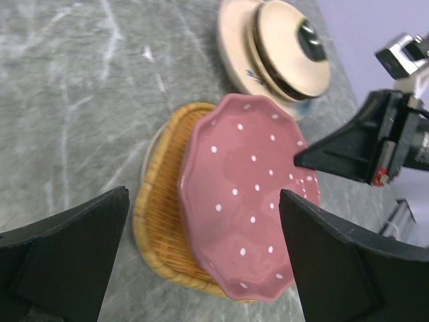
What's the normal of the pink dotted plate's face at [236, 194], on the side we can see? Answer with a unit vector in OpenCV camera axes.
(0.65, -0.18, -0.74)

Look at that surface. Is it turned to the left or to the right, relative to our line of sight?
To the right.

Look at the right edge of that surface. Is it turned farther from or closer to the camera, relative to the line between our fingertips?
Farther from the camera.

